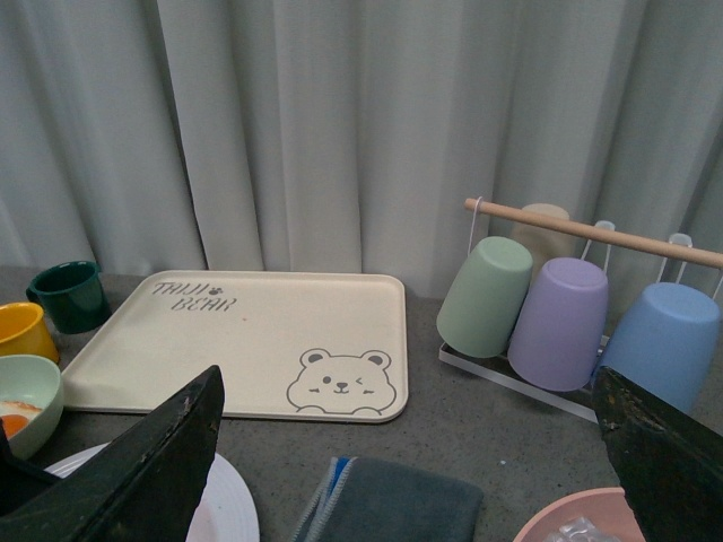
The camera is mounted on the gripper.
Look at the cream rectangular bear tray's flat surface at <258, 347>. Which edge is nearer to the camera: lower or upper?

The lower edge.

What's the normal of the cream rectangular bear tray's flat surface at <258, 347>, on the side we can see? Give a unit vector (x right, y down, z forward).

[-0.01, -0.86, -0.51]

